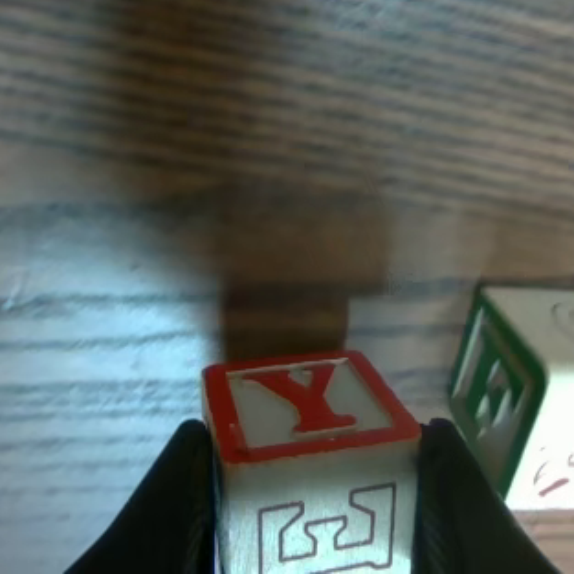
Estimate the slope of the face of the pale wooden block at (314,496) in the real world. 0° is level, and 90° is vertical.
11 deg
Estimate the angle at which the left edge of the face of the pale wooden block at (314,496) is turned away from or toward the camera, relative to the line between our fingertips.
toward by 9 deg
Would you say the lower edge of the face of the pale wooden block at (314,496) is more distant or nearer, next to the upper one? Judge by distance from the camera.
more distant
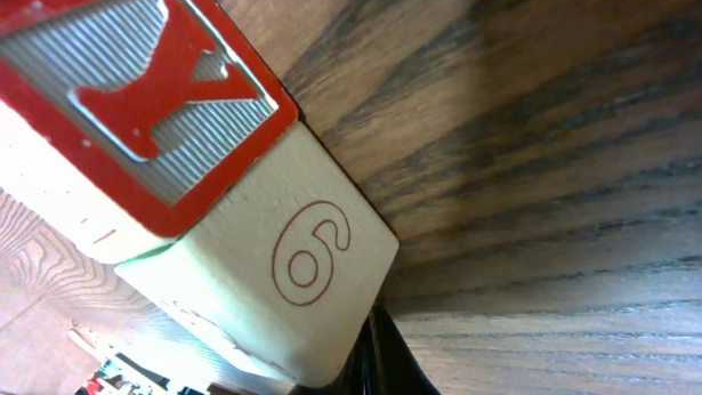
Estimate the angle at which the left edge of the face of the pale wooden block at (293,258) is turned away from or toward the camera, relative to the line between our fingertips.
toward by 44 deg
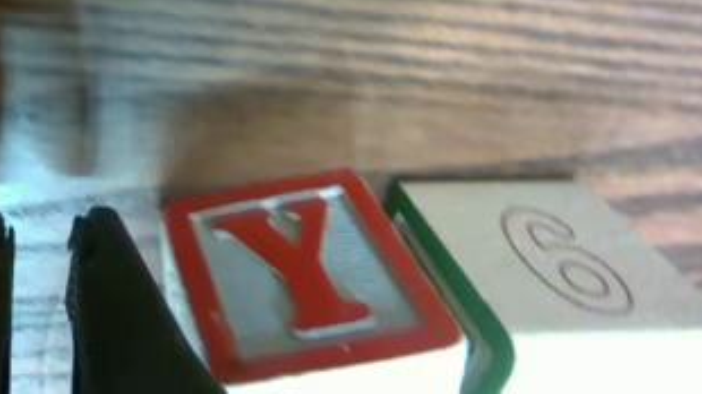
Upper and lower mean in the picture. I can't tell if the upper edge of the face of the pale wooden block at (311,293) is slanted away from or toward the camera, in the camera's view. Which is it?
away
